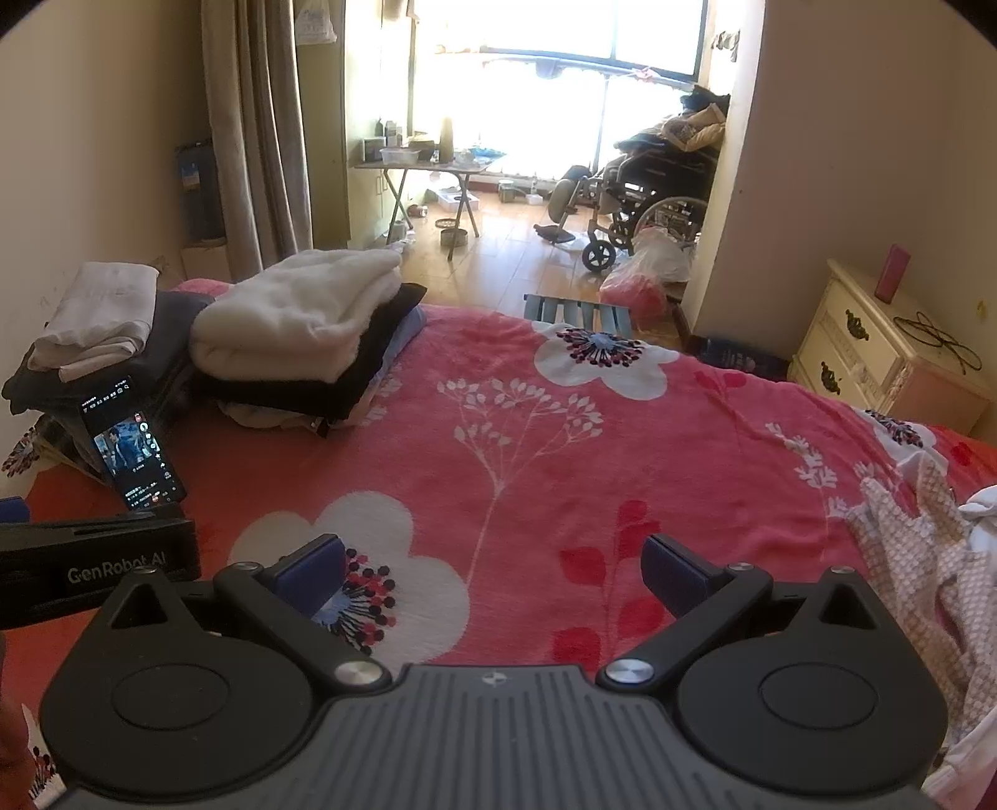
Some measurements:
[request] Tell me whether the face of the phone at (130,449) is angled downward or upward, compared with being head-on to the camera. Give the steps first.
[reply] Normal (right, down, forward): (0.67, 0.22, -0.71)
Result: downward
